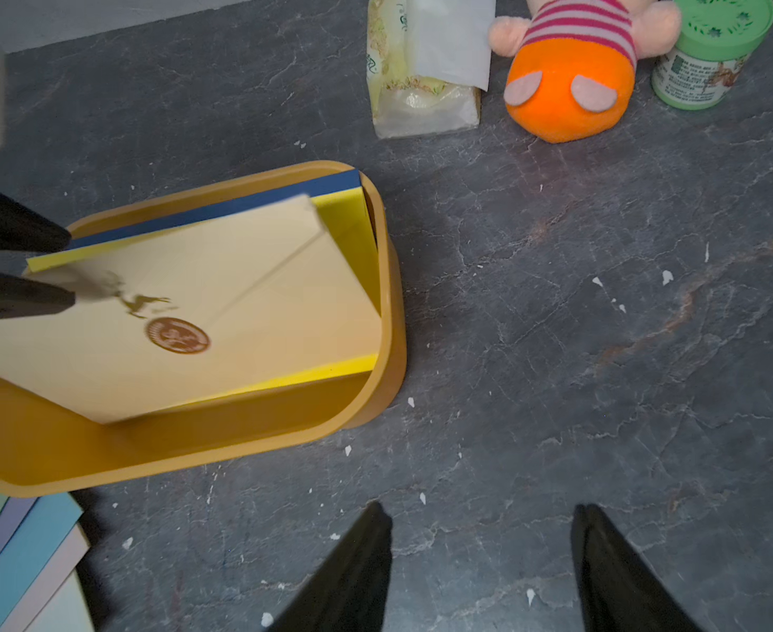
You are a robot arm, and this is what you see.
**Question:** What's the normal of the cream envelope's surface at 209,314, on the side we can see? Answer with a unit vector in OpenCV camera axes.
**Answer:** x=-0.09, y=0.63, z=-0.77

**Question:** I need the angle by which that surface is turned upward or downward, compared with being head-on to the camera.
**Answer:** 43 degrees down

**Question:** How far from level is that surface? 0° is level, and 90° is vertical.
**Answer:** 60 degrees

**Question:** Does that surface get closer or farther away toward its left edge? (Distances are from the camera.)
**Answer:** farther away

